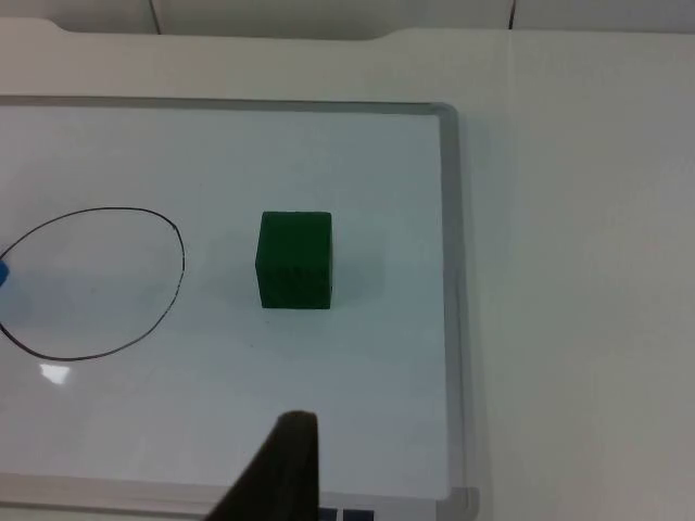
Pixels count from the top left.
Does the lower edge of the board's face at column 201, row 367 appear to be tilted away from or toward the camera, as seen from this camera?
toward
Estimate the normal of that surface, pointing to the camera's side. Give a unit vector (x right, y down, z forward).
x=-0.04, y=-0.66, z=-0.75
